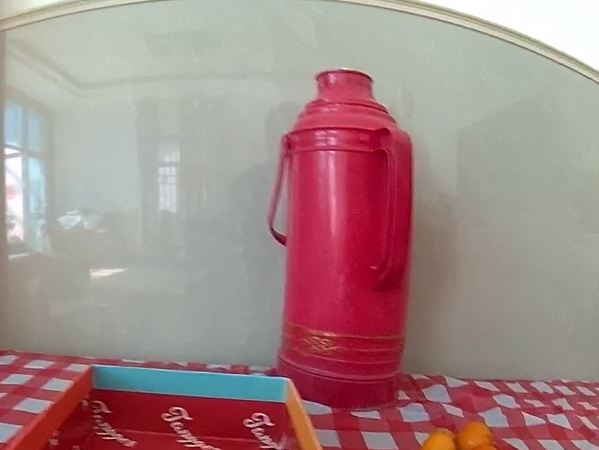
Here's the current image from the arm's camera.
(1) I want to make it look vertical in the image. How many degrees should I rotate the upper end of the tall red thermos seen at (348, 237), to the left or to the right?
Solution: Turn it to the left by 2 deg
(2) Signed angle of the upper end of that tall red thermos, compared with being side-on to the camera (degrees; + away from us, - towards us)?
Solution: -2
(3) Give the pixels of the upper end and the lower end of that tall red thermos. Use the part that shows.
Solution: (342, 69) and (332, 406)
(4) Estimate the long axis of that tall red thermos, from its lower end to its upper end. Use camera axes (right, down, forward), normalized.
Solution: [0.04, -1.00, 0.00]
